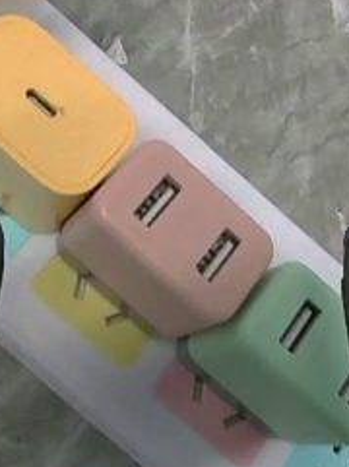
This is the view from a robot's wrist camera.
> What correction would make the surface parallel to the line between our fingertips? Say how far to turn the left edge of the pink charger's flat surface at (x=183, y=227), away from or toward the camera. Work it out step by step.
Normal (right, down, forward): (0.27, -0.17, -0.95)
Line between the fingertips: (1.00, 0.01, -0.04)
Result: turn it away from the camera by 18 degrees
